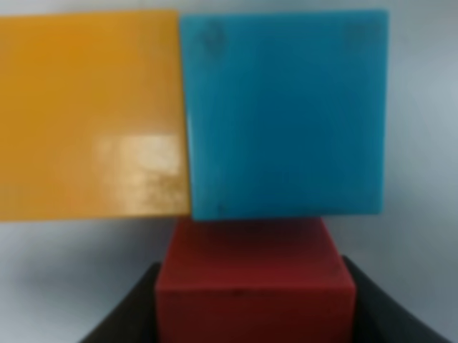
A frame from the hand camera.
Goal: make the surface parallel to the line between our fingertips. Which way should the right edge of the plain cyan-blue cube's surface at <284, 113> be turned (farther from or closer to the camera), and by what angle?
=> turn it farther from the camera by 2 deg
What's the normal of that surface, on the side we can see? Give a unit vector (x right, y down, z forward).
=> (-0.01, 0.14, -0.99)
